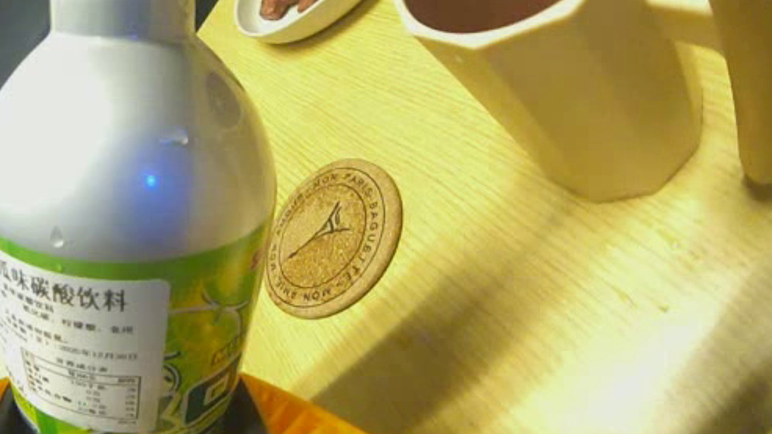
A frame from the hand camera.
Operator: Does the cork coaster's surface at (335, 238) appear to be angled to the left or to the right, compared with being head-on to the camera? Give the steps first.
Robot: Normal (right, down, forward): (-0.57, -0.35, -0.74)
Result: to the left
